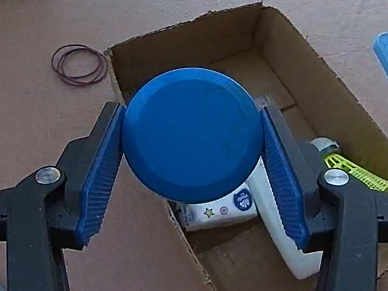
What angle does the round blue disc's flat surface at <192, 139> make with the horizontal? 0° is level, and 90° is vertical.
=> 18°
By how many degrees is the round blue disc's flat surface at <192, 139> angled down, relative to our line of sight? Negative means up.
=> -7
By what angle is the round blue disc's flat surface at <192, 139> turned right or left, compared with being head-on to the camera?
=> 2° right
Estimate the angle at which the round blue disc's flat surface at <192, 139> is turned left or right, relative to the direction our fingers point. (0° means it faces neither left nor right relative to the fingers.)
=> 2° right
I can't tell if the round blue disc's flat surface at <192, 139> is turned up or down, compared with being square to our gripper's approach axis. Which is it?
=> up
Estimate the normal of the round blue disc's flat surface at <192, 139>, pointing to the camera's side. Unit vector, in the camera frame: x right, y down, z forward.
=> [0.04, -0.10, -0.99]
